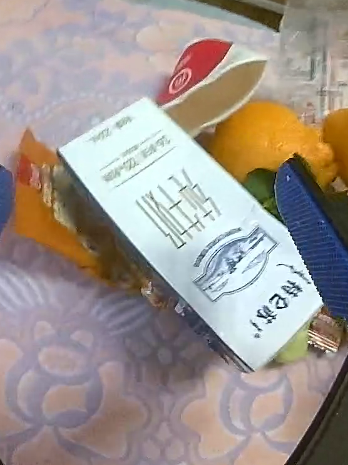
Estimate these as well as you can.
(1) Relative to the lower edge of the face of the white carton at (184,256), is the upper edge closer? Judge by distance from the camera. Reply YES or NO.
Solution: NO
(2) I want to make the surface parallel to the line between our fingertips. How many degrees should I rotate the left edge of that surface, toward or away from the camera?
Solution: turn it 1 degree toward the camera
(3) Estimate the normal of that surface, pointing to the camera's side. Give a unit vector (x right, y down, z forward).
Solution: (0.05, -0.37, -0.93)
